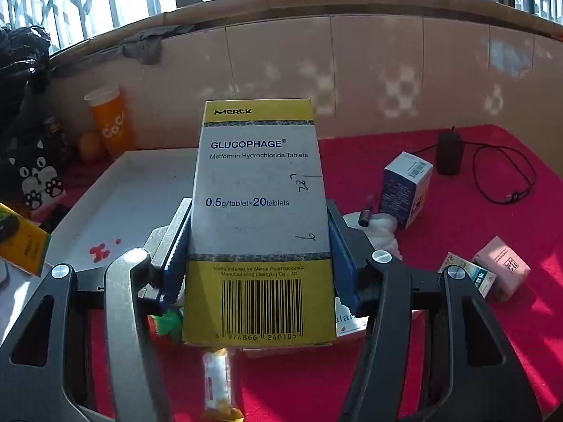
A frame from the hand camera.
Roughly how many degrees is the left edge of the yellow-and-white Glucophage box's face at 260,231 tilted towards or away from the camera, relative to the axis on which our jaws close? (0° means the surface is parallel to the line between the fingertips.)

away by 2 degrees

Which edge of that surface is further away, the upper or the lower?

upper

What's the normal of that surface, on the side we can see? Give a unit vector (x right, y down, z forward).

[0.05, -0.36, -0.93]

